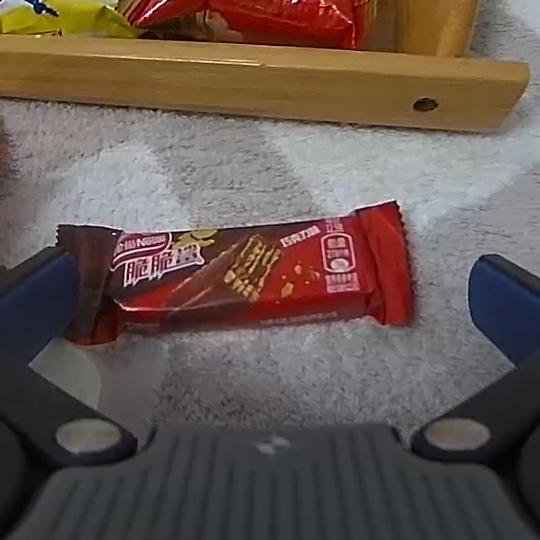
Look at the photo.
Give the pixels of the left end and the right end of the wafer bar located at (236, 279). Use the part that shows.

(61, 289) and (411, 260)

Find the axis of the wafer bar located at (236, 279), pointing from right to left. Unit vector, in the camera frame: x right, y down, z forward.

(-1.00, 0.10, 0.02)

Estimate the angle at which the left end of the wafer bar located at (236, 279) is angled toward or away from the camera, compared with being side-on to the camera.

4° away from the camera

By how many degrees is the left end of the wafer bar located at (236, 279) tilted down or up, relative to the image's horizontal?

5° down

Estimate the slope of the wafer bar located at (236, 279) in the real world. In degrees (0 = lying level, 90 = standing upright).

1°

